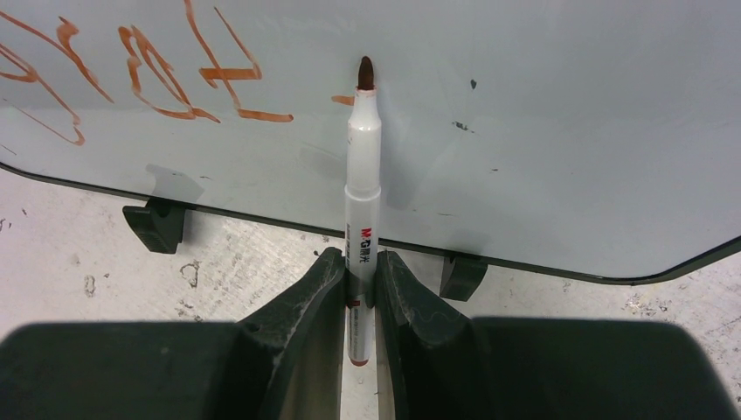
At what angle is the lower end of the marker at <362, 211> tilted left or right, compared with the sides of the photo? 1 degree left
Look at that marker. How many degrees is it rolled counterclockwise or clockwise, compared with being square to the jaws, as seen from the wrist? 1 degree clockwise
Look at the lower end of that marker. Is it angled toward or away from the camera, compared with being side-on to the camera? away
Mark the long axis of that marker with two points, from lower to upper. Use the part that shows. <359, 365> and <366, 57>
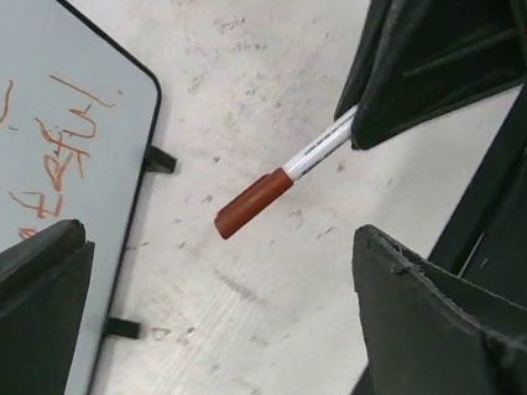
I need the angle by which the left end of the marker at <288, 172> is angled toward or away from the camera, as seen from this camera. 4 degrees toward
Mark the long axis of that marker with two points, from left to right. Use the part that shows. <215, 229> and <363, 115>
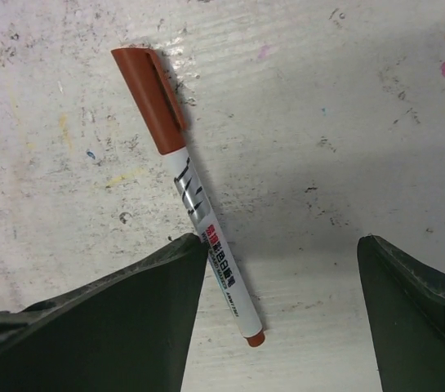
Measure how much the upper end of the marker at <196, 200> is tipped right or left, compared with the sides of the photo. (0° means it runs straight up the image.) 23 degrees left
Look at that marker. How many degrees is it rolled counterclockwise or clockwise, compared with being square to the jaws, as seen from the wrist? 21 degrees counterclockwise
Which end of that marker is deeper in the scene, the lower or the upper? lower
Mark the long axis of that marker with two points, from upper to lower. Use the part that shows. <132, 44> and <257, 346>
